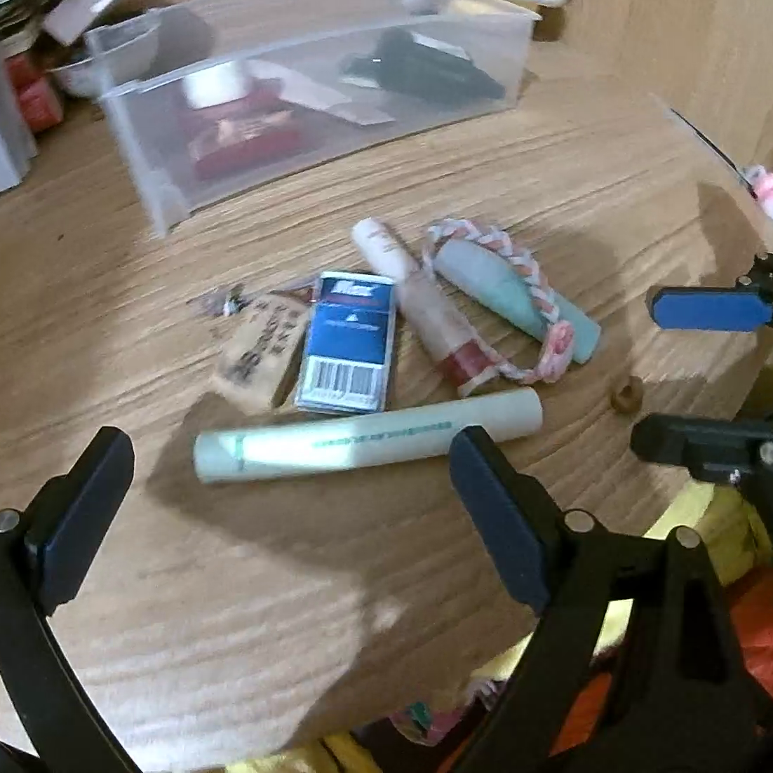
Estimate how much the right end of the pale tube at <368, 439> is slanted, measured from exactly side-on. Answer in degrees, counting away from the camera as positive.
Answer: 6
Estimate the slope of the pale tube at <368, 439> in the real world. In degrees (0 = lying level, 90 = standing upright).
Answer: 1°
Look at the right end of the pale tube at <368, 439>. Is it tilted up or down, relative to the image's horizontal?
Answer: up
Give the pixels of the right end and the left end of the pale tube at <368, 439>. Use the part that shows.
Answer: <540, 400> and <194, 462>
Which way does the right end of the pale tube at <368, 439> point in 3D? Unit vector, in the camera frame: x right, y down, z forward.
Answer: (0.97, -0.17, 0.15)
